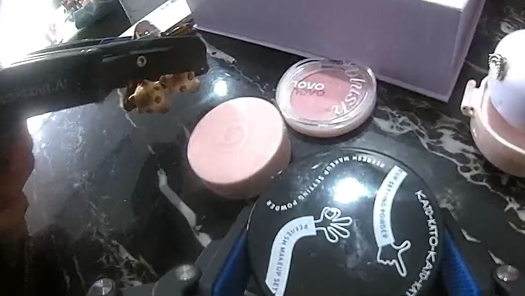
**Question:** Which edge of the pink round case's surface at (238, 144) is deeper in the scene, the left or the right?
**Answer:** Left

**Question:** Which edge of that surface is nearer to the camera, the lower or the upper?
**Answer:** Lower

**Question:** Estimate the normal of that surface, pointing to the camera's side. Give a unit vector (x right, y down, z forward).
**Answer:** (-0.30, -0.50, -0.81)

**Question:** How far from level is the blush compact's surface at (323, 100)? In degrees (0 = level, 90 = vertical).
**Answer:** 3 deg

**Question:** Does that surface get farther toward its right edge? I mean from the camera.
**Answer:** No

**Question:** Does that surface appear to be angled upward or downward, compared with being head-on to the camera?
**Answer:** Up

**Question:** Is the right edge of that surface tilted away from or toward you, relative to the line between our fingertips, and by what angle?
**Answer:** 8 deg toward

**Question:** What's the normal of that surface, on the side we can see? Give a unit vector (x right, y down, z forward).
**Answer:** (-0.35, -0.52, -0.78)

